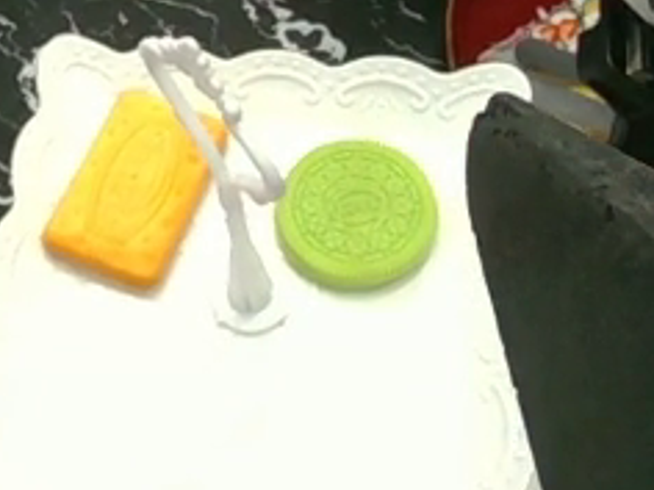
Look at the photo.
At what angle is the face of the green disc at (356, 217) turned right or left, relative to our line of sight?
2° right
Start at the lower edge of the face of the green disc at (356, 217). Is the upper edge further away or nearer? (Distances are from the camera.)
further away
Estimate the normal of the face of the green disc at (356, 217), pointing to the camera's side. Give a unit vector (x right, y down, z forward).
x=0.01, y=-0.43, z=-0.90
